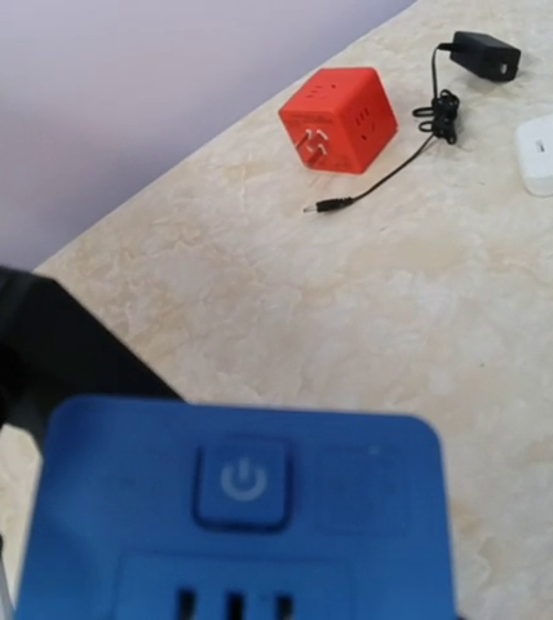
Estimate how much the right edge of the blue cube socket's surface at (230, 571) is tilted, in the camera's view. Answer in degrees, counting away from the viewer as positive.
0
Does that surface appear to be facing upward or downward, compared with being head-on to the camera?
Upward.
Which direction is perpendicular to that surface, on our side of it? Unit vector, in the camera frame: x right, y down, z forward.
x=0.05, y=-0.60, z=-0.80
